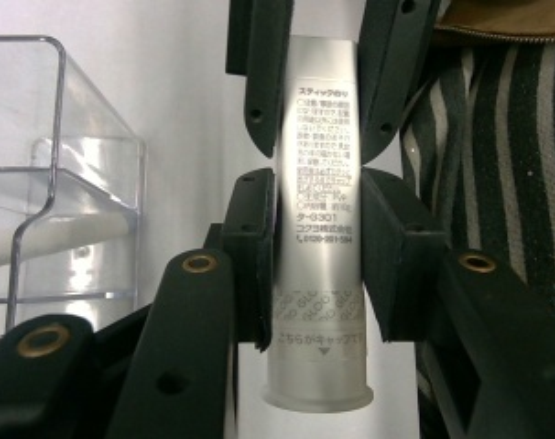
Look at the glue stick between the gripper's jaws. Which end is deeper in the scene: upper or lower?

The upper end.

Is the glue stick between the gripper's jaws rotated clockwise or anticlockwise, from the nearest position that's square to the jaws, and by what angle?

2° clockwise.

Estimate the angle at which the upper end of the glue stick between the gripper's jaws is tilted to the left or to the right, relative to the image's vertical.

2° to the right.

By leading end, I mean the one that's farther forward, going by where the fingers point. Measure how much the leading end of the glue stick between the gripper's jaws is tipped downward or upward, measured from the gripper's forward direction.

62° upward.

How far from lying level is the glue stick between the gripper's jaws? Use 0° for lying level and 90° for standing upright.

0°.

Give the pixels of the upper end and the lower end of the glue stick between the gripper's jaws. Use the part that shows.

<325, 36> and <314, 412>

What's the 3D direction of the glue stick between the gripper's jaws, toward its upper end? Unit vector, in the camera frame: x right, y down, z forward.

x=0.05, y=-0.98, z=0.17

